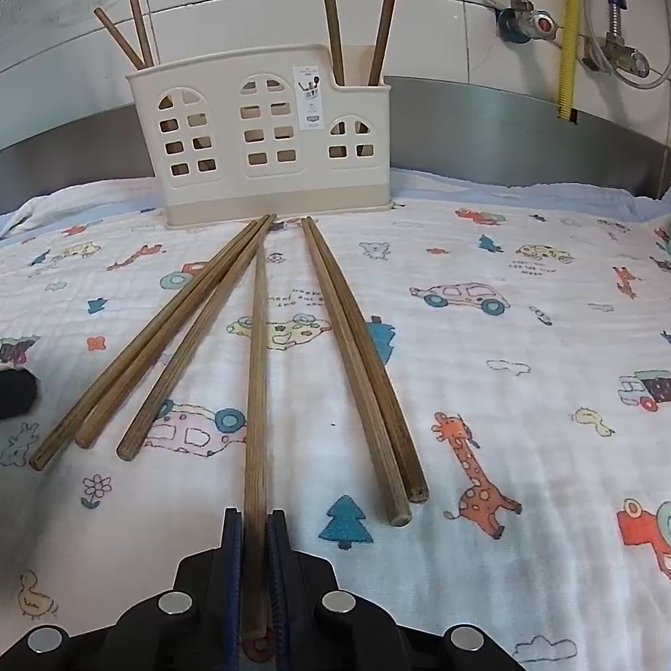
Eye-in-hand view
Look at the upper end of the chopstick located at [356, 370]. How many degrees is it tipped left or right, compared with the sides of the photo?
Left by 18°.
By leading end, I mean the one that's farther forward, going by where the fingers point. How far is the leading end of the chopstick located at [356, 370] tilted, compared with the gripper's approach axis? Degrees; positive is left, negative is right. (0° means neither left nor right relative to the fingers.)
2
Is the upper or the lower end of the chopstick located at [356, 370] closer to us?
Lower.
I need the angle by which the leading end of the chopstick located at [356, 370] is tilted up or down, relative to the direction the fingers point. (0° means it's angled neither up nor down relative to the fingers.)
Up by 33°.
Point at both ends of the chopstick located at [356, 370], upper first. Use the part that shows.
[300, 219] and [400, 526]
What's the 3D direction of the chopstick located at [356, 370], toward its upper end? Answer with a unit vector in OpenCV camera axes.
(-0.19, -0.60, 0.78)
